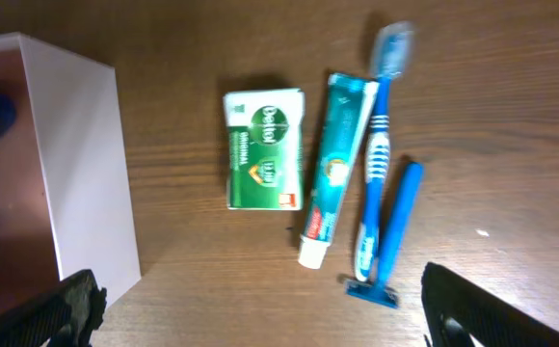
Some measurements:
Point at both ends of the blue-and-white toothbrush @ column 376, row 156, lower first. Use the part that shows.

column 362, row 281 and column 391, row 22

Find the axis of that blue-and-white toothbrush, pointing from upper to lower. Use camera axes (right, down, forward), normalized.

[-0.07, 0.99, 0.13]

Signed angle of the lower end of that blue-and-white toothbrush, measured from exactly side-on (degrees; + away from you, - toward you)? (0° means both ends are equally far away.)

3

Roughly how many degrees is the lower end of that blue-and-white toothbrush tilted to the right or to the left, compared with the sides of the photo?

6 degrees left

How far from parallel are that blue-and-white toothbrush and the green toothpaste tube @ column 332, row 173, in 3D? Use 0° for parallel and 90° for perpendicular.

11 degrees

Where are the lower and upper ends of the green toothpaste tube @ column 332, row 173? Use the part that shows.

column 309, row 267 and column 357, row 76

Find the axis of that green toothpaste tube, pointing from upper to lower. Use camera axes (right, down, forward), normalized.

[-0.24, 0.97, 0.03]

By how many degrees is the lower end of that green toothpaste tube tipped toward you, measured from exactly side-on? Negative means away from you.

0

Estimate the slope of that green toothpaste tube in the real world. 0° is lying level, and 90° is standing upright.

4 degrees

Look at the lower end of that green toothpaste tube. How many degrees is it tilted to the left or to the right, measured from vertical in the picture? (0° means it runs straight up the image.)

14 degrees left

